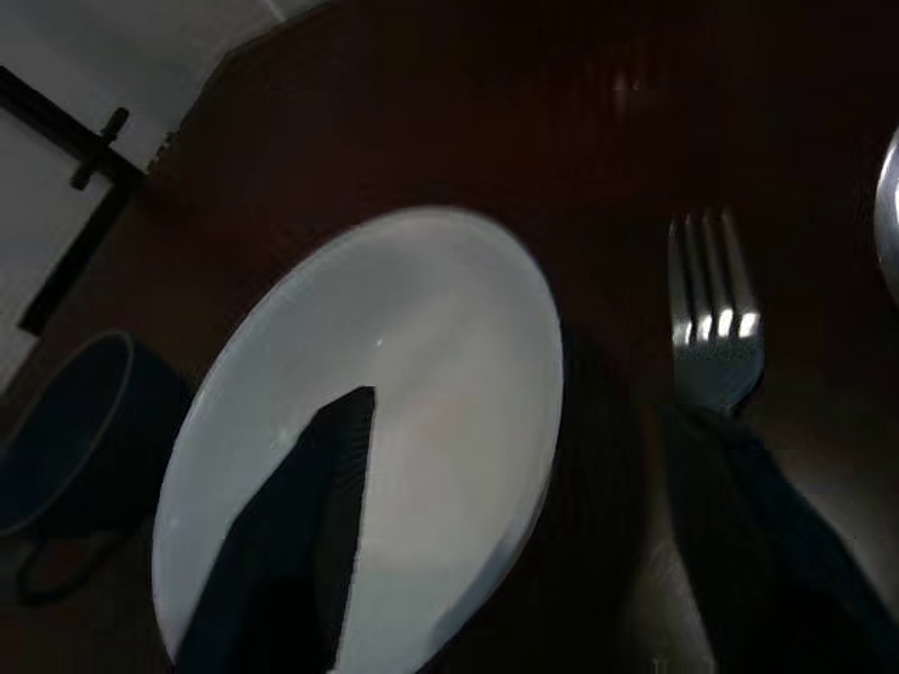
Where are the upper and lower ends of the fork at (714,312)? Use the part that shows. (704,212) and (723,412)
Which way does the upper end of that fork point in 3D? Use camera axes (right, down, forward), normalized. x=0.15, y=-0.86, z=0.49
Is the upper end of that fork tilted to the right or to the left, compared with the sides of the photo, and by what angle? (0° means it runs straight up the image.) 6 deg to the left
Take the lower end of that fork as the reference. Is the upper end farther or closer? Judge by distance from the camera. Farther
